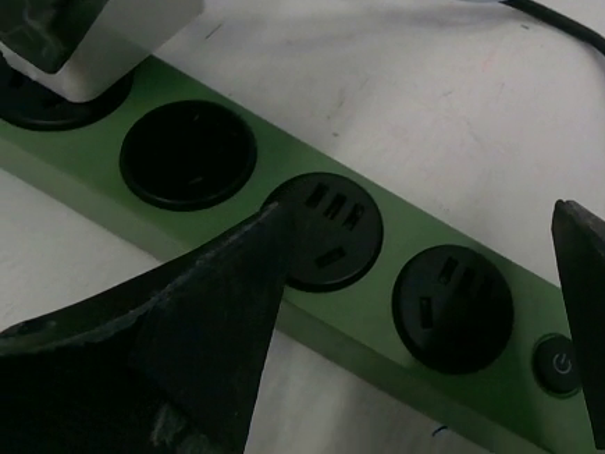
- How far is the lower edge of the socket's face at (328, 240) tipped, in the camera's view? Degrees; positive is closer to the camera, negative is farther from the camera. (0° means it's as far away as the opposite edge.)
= 20
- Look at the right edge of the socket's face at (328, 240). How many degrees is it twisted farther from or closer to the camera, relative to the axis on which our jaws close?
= 16° farther from the camera
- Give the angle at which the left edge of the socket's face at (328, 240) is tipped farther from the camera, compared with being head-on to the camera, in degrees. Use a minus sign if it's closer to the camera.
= -5
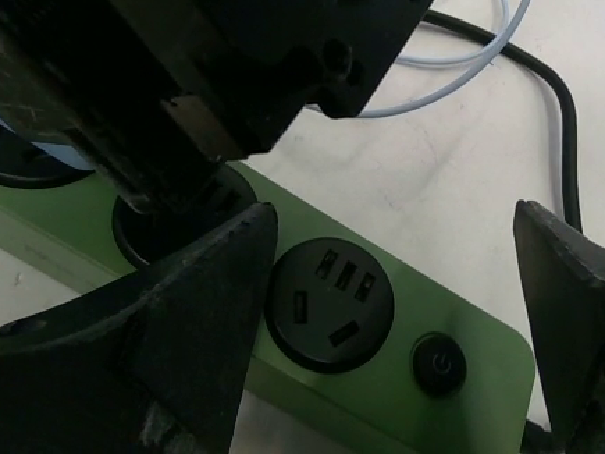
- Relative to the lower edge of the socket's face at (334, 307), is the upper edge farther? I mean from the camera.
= Yes
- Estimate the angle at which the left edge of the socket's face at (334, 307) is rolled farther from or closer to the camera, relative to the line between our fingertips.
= 22° closer to the camera
